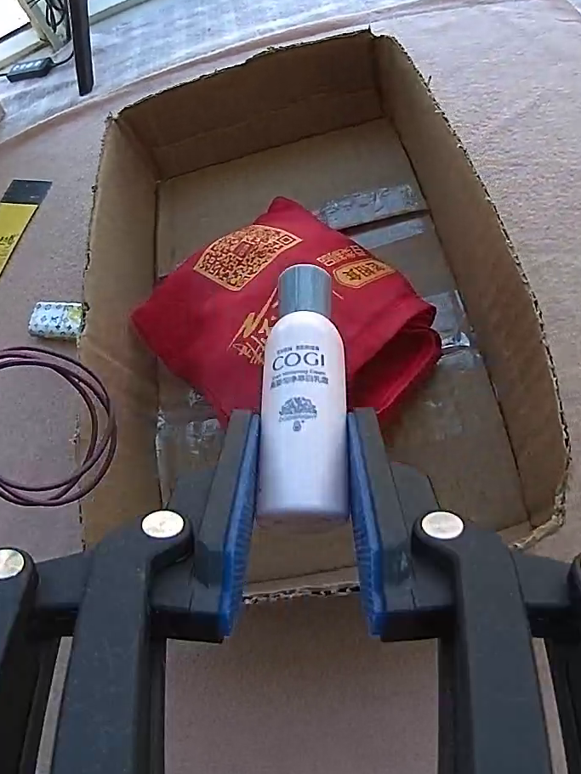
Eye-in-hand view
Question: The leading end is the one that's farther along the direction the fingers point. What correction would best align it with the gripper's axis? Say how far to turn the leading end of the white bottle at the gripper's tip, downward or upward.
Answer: Turn it downward by 30 deg.

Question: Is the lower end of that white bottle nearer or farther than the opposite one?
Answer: Nearer.

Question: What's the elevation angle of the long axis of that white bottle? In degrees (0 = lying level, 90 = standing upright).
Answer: 14 deg.

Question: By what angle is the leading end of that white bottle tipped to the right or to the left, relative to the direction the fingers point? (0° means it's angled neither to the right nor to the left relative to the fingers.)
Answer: 0 deg.

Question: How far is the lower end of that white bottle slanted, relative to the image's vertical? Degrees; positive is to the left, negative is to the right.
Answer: 0

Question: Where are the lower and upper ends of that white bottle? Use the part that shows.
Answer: (x=302, y=530) and (x=304, y=264)

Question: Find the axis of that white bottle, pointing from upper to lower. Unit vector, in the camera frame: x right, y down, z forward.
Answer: [-0.02, 0.82, -0.57]

